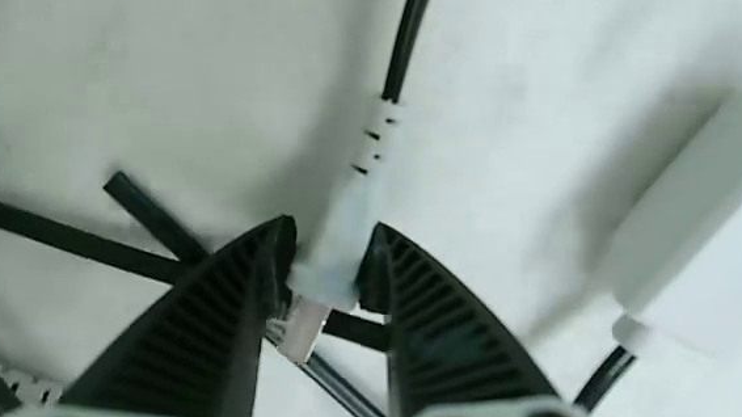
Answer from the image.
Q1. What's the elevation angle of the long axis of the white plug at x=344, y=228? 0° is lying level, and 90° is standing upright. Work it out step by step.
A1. Ends: upper x=393, y=103; lower x=293, y=360
Axis, lower to upper (right, down, forward): x=0.36, y=-0.92, z=-0.15
Up: x=0.05, y=0.44, z=-0.90
Result: 15°

